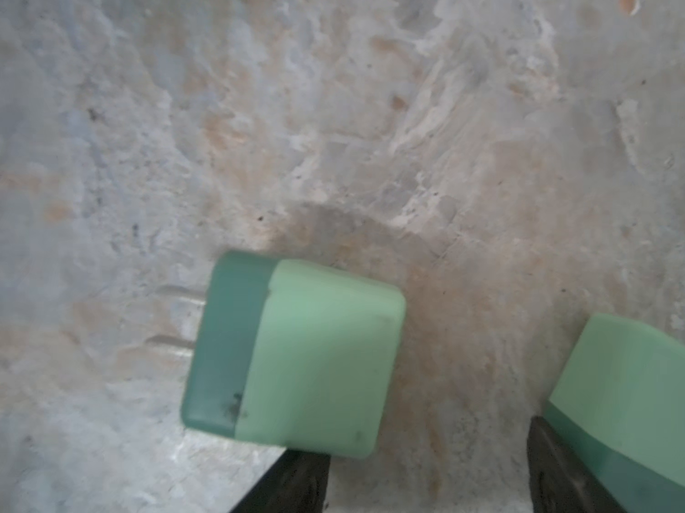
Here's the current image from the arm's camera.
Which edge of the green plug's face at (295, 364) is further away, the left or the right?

the left edge

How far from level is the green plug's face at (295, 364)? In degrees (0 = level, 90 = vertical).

2°

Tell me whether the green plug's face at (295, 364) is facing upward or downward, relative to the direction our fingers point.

upward

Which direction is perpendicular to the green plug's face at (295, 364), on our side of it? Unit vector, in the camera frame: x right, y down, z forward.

(-0.16, -0.02, -0.99)

